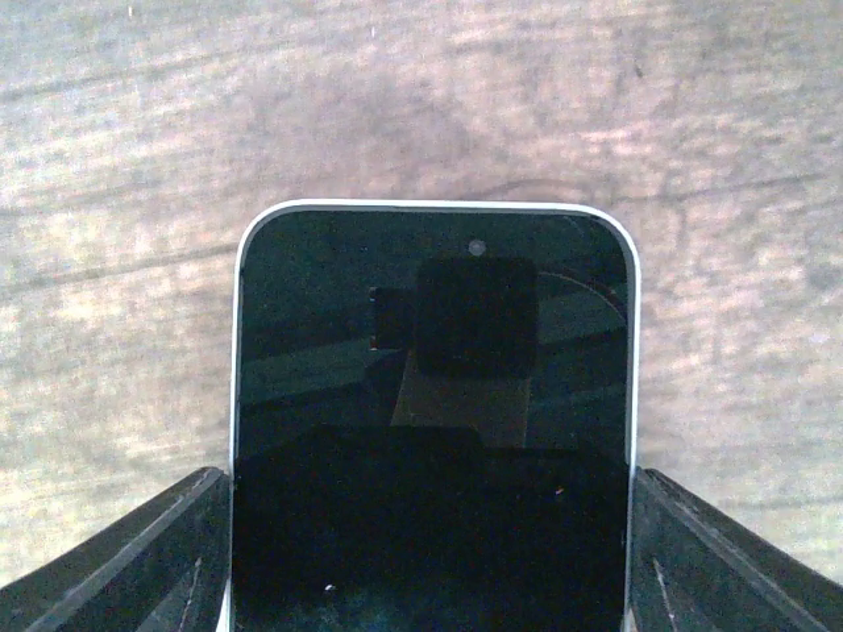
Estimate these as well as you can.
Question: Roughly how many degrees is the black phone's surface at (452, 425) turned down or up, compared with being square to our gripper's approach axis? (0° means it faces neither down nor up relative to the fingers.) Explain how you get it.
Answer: Normal (right, down, forward): [0.00, -0.01, -1.00]
Fingers: [0.01, -0.42, 0.91]
Result: up by 26°

